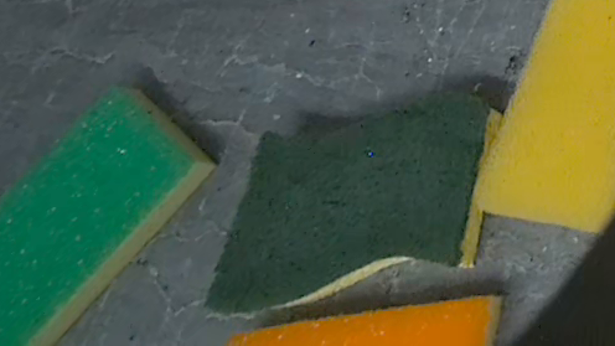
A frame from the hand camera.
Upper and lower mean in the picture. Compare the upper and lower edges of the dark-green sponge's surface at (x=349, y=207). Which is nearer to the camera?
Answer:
The lower edge.
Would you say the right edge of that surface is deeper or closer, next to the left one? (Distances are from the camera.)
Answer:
Closer.
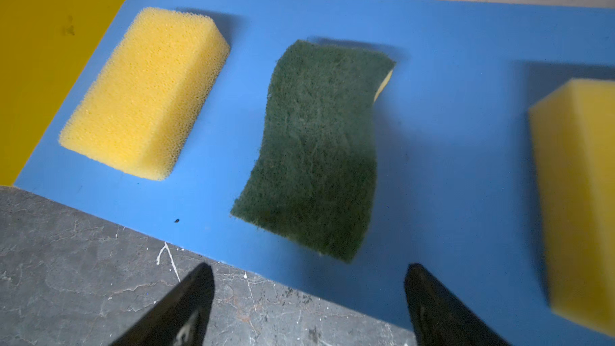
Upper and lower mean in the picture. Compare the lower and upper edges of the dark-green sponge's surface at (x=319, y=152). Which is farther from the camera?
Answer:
The upper edge.
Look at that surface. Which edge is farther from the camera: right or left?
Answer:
The left edge.
